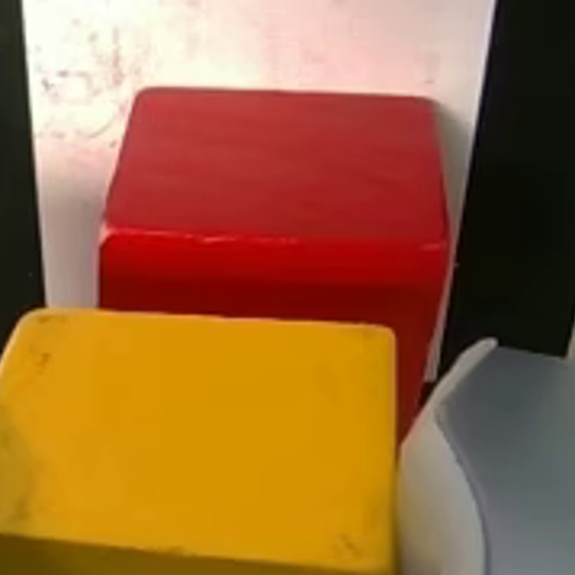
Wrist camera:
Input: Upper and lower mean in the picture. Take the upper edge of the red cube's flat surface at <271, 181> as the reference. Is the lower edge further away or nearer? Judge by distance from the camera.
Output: nearer
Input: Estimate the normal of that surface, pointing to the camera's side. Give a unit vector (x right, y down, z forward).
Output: (0.08, -0.83, -0.55)
